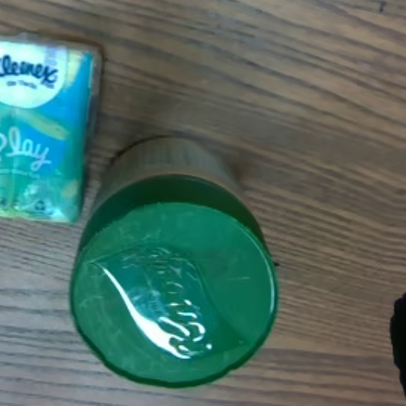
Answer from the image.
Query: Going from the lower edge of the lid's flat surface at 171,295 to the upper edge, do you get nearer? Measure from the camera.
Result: yep
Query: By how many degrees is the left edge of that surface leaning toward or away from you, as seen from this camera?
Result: 2° toward
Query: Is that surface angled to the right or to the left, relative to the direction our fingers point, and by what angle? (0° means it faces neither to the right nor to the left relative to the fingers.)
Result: 1° right
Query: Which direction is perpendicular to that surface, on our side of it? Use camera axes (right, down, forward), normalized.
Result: [0.10, 0.33, -0.94]
